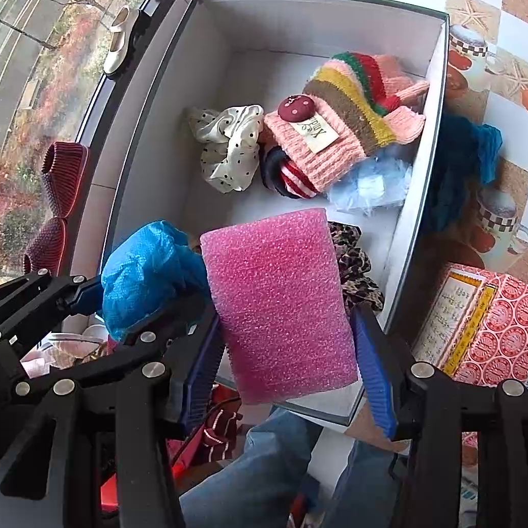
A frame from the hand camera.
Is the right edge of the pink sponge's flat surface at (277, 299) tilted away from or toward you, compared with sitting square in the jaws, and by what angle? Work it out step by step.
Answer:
Normal (right, down, forward): x=-0.14, y=0.09, z=-0.99
Line between the fingertips: x=1.00, y=0.01, z=-0.08
Result: toward by 4°
